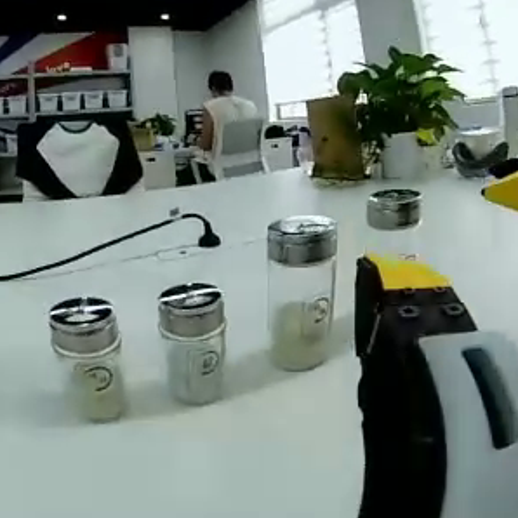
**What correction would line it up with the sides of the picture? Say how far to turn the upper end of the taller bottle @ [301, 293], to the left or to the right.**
turn it 1° left

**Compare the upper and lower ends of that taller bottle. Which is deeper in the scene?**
lower

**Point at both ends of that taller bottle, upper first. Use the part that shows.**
[300, 215] and [298, 371]

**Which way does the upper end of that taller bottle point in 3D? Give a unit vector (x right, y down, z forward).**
[-0.06, -0.94, -0.34]

